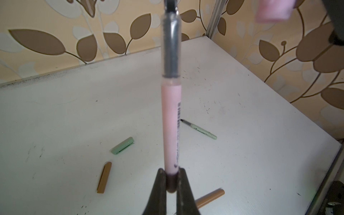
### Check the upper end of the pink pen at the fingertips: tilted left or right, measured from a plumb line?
left

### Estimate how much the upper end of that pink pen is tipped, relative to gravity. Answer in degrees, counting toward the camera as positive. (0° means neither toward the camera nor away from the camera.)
-32

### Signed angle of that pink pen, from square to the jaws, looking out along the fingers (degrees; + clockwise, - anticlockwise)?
-1

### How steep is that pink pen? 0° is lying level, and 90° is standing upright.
55 degrees

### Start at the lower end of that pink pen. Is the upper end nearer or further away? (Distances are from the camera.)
nearer

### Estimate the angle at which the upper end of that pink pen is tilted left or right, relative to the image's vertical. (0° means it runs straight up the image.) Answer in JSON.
{"direction": "left", "degrees": 1}

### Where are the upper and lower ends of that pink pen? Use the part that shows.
(168, 0) and (172, 192)

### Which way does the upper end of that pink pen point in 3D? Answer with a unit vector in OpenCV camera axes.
x=-0.01, y=-0.93, z=-0.37

